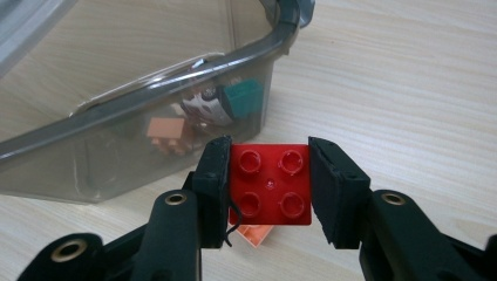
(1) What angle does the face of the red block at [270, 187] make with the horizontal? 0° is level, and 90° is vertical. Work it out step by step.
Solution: Normal (right, down, forward): [-0.03, -0.17, -0.99]
Up: [-0.09, -0.42, -0.90]
Result: 16°
